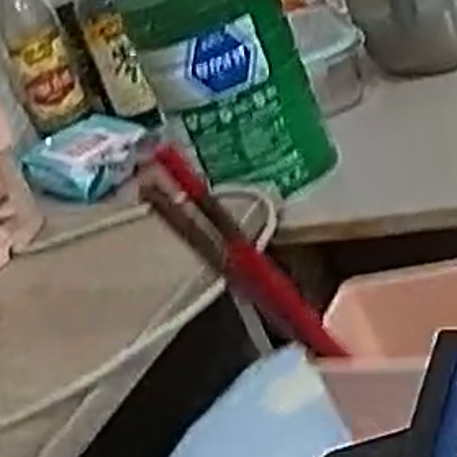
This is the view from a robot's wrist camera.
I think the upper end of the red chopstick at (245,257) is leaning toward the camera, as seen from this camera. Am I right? Yes.
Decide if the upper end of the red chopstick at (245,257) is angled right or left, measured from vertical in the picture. Left.
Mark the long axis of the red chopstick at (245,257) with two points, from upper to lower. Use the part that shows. (159,143) and (334,367)
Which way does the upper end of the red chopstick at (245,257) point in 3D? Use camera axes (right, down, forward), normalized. (-0.58, -0.75, -0.32)
